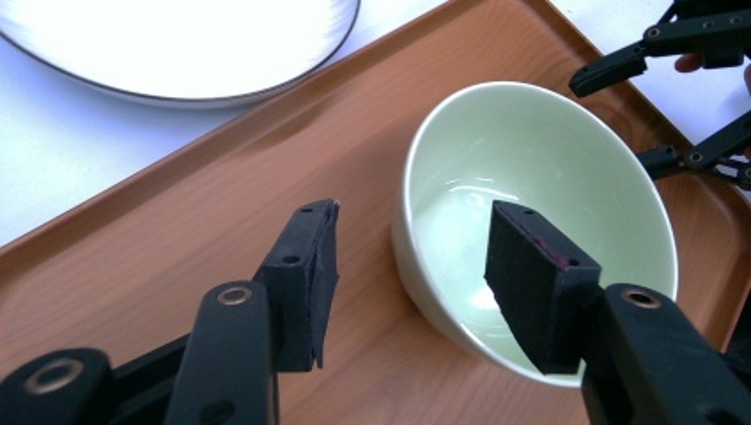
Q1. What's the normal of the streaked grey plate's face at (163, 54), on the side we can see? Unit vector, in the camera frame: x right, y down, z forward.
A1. (0.30, -0.38, -0.88)

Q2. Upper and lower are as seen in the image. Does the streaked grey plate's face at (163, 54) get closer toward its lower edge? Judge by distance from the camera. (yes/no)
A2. yes

